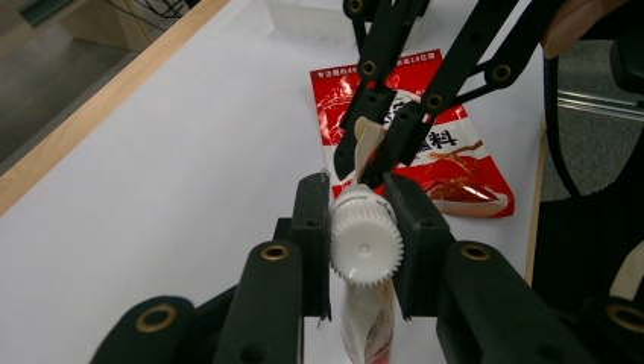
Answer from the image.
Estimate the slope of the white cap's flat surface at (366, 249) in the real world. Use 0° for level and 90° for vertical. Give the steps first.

Normal (right, down, forward): x=-0.07, y=0.19, z=-0.98
Up: x=-0.11, y=-0.56, z=-0.82
Result: 45°

